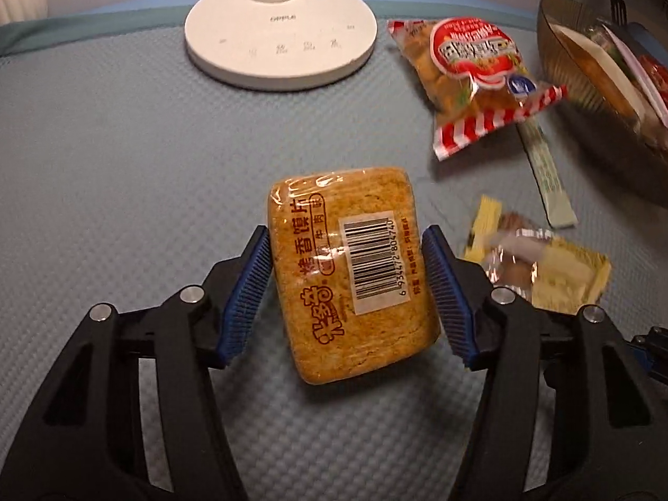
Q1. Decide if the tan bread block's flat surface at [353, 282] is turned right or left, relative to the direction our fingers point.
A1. Right.

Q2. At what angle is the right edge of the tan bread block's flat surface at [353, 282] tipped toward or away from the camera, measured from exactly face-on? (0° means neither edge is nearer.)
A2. 14° away from the camera.

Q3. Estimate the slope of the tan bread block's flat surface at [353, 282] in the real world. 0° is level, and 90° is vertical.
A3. 19°.

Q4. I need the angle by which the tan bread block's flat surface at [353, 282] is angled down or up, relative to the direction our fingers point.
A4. 32° up.

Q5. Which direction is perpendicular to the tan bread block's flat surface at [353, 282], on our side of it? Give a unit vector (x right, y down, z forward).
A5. x=0.18, y=0.01, z=-0.98

